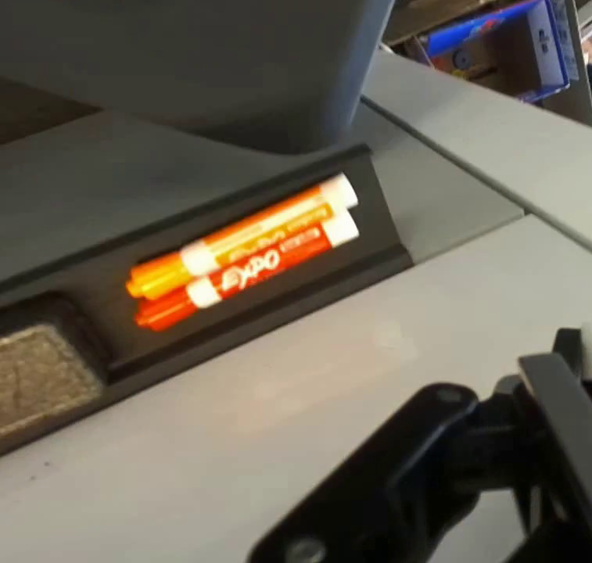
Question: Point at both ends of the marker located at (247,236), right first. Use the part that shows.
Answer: (352,187) and (128,291)

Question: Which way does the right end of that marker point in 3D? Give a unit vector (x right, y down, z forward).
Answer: x=0.88, y=-0.47, z=-0.05

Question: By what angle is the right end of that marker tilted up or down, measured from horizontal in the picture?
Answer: 25° up

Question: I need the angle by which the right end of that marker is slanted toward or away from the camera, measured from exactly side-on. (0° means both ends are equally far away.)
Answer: 5° toward the camera

